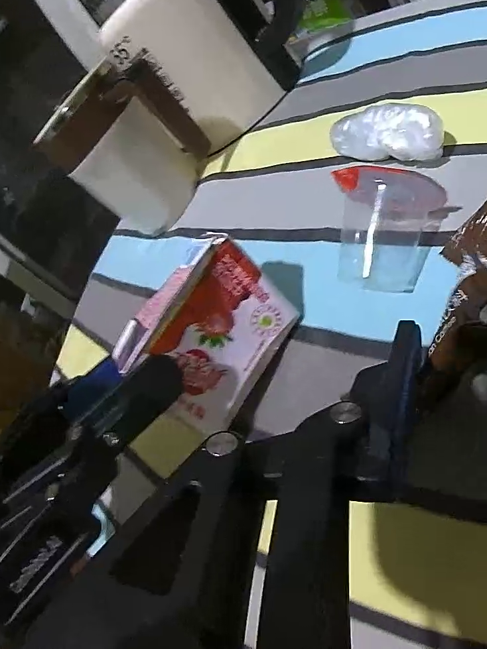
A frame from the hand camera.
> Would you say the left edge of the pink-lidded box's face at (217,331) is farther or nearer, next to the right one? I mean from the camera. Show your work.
Normal (right, down, forward): (0.40, 0.14, -0.90)
Result: Nearer.
